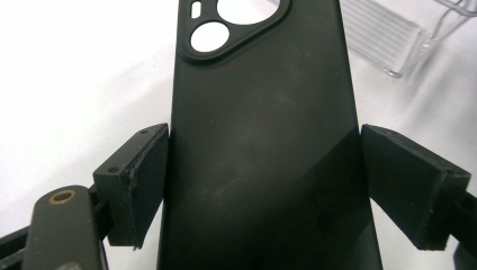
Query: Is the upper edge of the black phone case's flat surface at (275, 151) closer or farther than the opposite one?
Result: Farther
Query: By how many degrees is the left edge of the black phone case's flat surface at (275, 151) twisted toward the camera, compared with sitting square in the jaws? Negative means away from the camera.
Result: -4
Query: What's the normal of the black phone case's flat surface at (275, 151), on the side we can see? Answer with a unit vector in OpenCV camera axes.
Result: x=-0.07, y=-0.31, z=-0.95
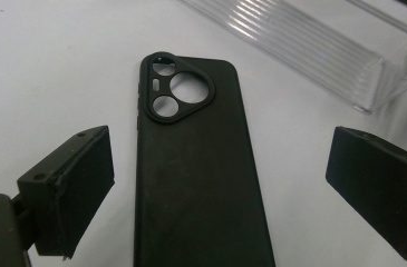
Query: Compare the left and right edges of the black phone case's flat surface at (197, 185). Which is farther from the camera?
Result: The right edge
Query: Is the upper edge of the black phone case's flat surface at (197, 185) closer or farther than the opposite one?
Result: Farther
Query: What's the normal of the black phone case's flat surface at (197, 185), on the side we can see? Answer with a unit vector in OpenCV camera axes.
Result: x=0.21, y=-0.45, z=-0.87
